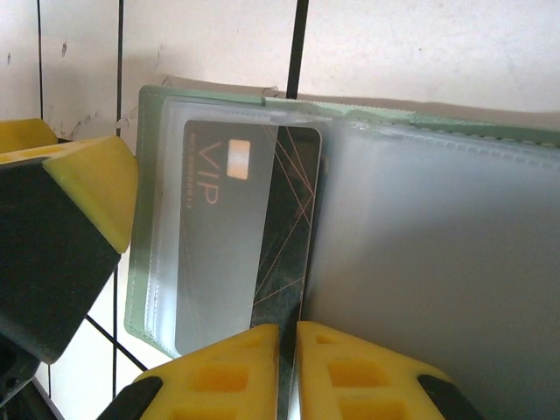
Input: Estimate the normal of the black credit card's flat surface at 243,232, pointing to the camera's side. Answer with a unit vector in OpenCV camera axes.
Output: (-0.62, 0.07, -0.78)
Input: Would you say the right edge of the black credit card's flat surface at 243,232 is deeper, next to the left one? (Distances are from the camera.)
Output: No.
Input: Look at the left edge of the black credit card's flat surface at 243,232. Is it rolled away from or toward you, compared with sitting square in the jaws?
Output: Away from me.
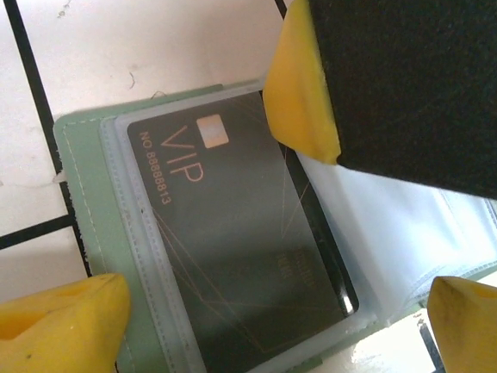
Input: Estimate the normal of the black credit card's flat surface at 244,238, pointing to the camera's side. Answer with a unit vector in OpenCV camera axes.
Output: (0.18, -0.21, -0.96)
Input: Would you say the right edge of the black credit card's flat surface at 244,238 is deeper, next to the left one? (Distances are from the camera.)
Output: Yes.
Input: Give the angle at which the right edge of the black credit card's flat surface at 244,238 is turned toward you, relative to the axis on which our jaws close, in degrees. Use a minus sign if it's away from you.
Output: -15
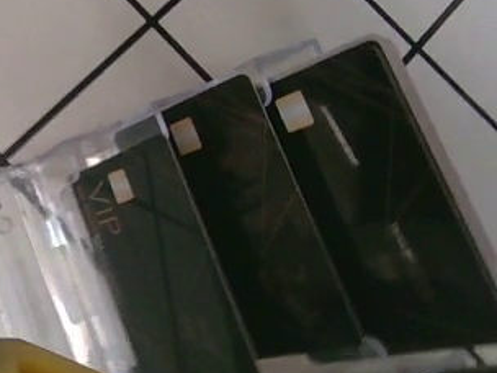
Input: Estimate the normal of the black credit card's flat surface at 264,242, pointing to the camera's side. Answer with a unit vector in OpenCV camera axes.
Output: (-0.52, 0.15, -0.84)
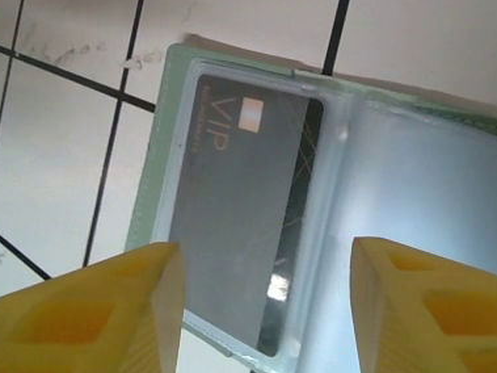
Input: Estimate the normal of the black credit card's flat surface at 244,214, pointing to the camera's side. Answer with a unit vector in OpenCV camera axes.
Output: (-0.61, 0.09, -0.79)
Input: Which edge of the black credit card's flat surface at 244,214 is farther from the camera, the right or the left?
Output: The left edge.
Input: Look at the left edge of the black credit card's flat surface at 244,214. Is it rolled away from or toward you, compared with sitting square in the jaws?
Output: Away from me.
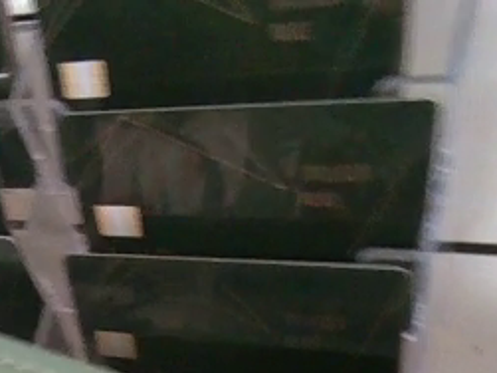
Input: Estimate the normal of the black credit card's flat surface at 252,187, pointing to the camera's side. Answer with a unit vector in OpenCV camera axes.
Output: (-0.28, 0.41, -0.87)
